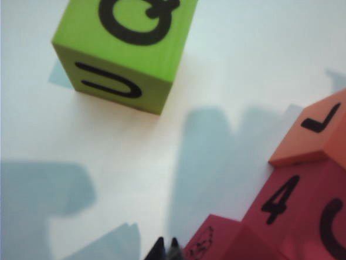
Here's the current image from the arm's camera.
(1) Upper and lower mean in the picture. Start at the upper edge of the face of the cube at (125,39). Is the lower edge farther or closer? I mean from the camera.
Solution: closer
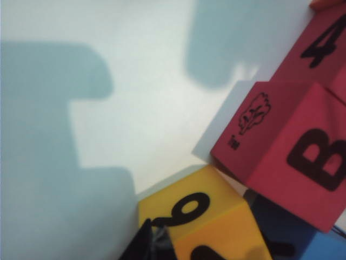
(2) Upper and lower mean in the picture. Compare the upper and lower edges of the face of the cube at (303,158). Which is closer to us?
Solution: upper
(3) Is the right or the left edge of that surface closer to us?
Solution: left
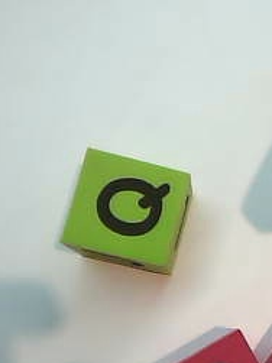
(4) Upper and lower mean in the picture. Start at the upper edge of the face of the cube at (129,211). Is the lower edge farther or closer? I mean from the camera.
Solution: closer
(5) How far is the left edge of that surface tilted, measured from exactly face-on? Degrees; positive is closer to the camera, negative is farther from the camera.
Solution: -6
